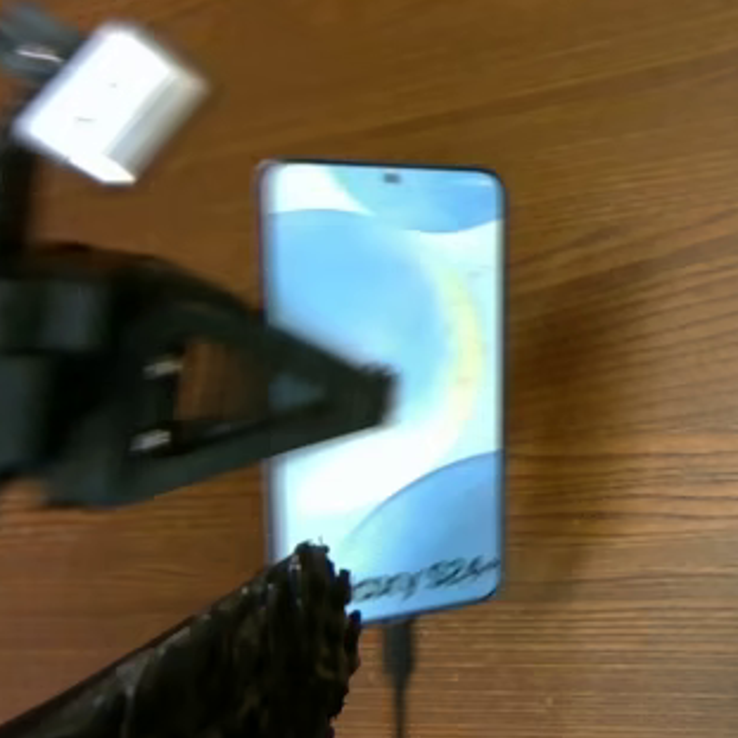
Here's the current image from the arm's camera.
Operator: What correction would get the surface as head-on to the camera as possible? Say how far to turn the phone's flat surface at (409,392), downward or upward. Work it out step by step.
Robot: Normal (right, down, forward): x=0.11, y=0.19, z=-0.98
Result: Turn it upward by 12°
